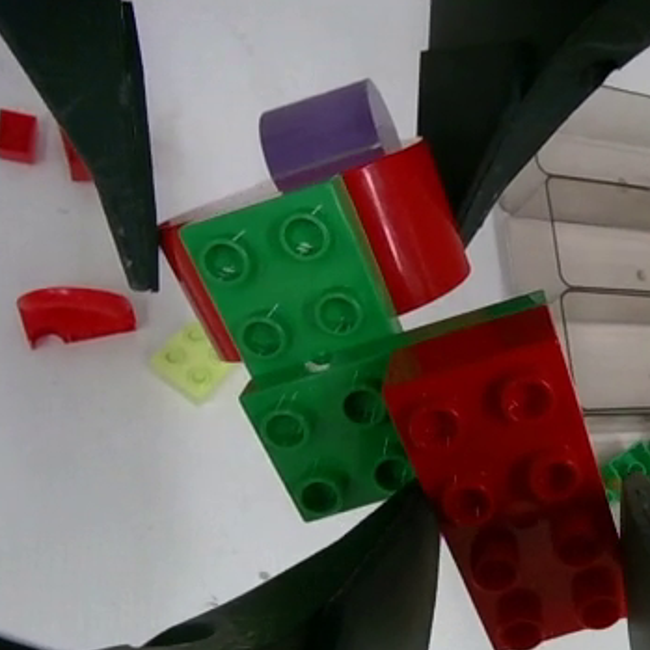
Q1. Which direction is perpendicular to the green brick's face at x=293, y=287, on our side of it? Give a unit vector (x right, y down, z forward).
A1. [-0.21, 0.25, -0.94]

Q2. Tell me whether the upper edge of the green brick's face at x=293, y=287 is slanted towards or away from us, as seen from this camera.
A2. Towards

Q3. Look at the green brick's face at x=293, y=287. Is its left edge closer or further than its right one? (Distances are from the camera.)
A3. Further

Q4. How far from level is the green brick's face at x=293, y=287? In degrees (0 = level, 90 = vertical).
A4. 42 degrees

